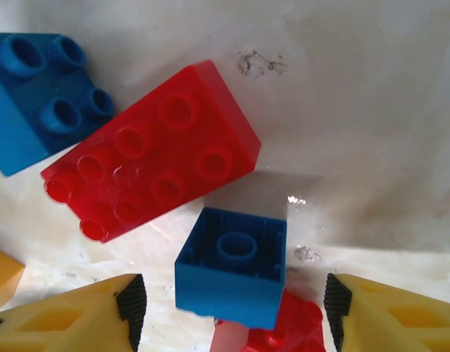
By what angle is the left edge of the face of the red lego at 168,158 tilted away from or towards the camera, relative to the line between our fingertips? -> away from the camera by 10°
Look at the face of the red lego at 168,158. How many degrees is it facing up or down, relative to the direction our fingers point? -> down by 1°
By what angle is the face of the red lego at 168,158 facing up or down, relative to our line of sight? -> down by 24°
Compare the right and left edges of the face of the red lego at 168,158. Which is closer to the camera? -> the right edge
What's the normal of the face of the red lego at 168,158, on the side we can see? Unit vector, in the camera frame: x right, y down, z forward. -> x=-0.20, y=0.43, z=-0.88
